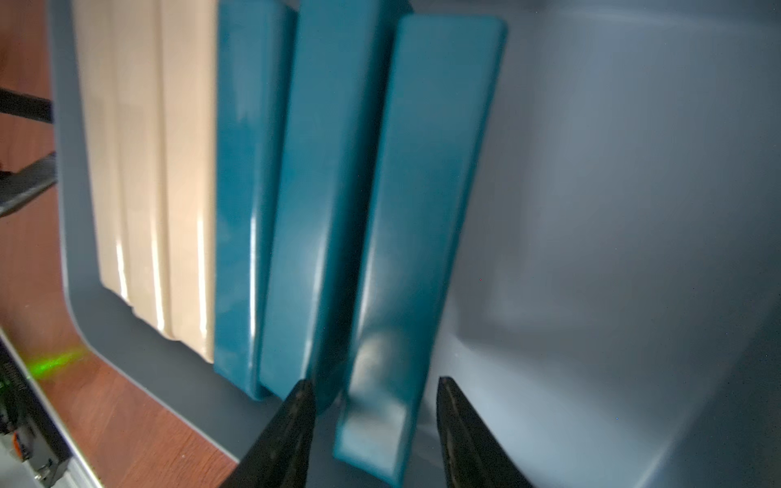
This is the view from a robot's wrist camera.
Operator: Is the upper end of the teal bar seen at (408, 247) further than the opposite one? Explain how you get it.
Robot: Ends: upper (444, 13); lower (371, 482)
Axis, lower to upper (right, down, forward): x=0.15, y=-0.97, z=-0.19
Result: no
